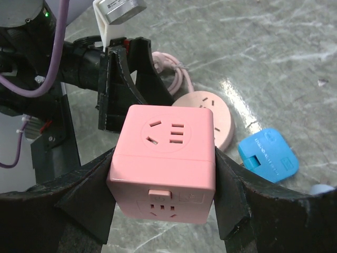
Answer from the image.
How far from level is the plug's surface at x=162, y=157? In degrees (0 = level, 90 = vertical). 31°
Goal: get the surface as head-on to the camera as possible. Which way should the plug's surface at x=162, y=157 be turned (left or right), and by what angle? turn it right by 5°
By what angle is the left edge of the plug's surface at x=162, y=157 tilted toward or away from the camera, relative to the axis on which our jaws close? away by 2°
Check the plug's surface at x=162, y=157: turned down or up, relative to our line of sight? up
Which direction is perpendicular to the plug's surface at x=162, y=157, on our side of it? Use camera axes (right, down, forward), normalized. x=-0.05, y=-0.65, z=-0.76
